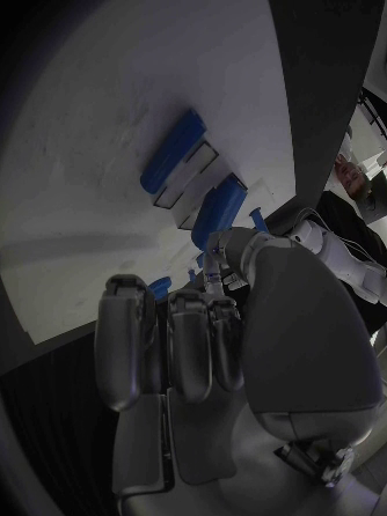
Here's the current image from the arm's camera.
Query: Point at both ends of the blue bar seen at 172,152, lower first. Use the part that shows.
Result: 146,189 and 201,118
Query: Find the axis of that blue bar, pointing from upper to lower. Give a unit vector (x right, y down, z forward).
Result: [-0.66, 0.51, 0.55]
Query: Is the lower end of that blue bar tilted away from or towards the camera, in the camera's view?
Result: Away from the camera.
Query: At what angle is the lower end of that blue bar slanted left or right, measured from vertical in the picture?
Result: Left by 38 degrees.
